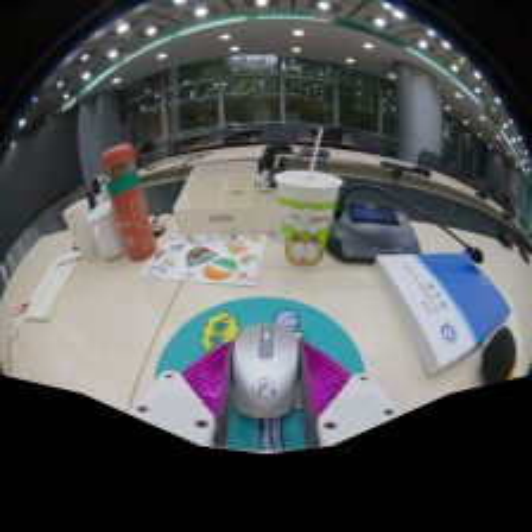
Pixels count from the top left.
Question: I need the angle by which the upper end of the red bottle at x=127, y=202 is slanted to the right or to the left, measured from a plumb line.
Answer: to the right by 1°

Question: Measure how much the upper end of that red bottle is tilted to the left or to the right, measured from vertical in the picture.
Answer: to the left by 14°

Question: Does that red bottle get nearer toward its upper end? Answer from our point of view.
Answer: yep

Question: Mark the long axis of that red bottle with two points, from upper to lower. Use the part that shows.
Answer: x=117, y=146 and x=145, y=258

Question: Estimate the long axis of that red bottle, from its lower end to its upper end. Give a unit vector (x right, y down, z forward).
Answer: [-0.04, -0.81, -0.58]

